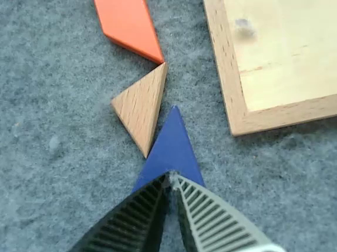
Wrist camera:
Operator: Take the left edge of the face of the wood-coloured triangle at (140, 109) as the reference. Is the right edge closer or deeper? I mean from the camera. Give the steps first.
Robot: Normal (right, down, forward): (-0.18, -0.11, -0.98)
Result: Closer
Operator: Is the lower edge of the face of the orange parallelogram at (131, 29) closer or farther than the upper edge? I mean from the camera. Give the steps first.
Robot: Normal (right, down, forward): (-0.20, -0.09, -0.98)
Result: Closer
